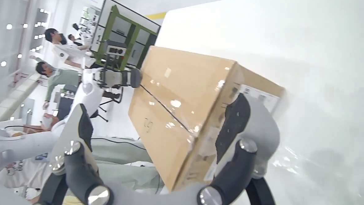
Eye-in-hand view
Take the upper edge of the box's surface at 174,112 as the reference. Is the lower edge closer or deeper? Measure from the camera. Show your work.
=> Normal (right, down, forward): [-0.77, -0.17, -0.62]
Result: Closer.
